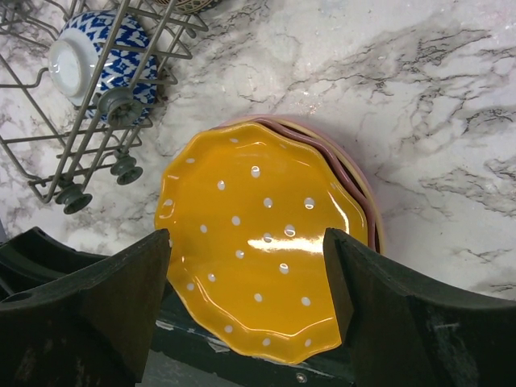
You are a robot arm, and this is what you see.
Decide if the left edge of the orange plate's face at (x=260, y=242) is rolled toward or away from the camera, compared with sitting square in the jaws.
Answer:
Away
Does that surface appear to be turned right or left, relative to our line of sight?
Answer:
Left
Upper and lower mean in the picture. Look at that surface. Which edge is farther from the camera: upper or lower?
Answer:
Lower
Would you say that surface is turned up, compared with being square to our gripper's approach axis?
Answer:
Yes
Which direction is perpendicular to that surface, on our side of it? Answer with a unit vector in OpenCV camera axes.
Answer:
(-0.49, 0.20, -0.84)
